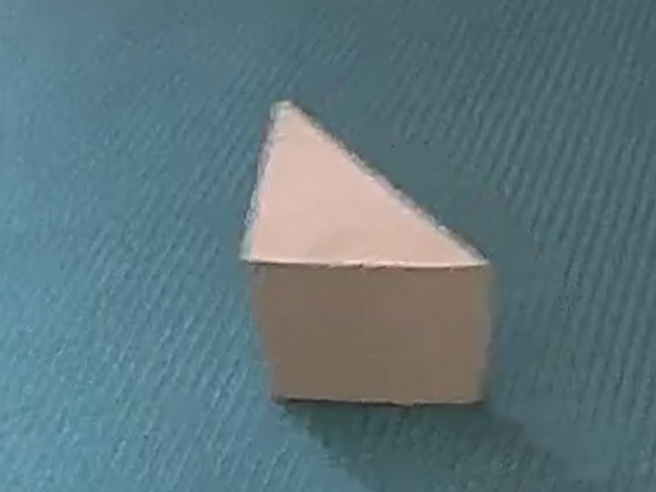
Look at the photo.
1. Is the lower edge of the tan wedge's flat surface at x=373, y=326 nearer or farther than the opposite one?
farther
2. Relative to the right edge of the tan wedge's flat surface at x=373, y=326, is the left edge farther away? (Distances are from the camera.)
yes
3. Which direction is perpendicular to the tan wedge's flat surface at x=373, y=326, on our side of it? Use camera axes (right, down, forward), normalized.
[-0.14, 0.74, -0.66]
